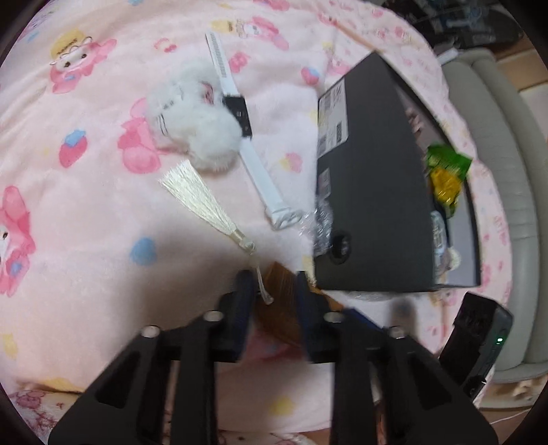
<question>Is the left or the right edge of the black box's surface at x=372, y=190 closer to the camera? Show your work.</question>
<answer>Normal (right, down, forward): [-0.84, -0.25, -0.49]
Result: The right edge</answer>
